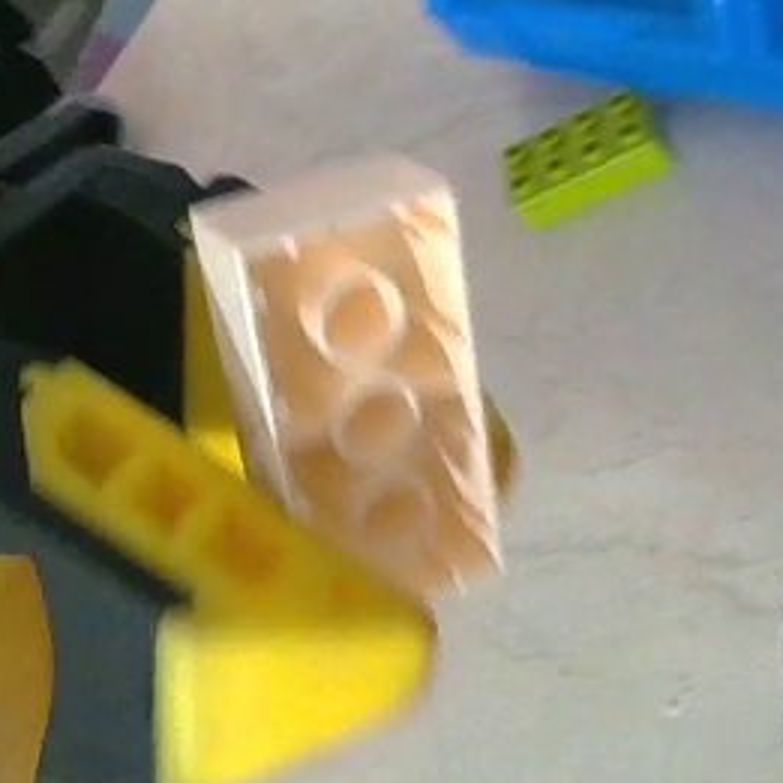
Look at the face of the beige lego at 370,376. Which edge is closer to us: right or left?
left
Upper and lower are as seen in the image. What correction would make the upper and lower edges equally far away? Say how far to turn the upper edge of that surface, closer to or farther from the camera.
turn it farther from the camera by 21 deg
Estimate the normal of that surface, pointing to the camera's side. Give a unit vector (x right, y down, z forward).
(0.37, 0.35, -0.86)
